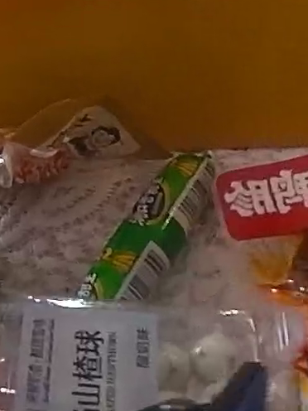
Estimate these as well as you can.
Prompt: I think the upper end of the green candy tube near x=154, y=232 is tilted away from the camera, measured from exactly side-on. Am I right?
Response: Yes.

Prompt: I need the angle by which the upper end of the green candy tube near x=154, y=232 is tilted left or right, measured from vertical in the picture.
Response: 35° right.

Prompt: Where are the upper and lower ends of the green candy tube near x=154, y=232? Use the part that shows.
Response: x=210, y=155 and x=99, y=311

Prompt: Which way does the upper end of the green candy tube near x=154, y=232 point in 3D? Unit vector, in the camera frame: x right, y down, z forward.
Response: (0.52, -0.68, 0.52)

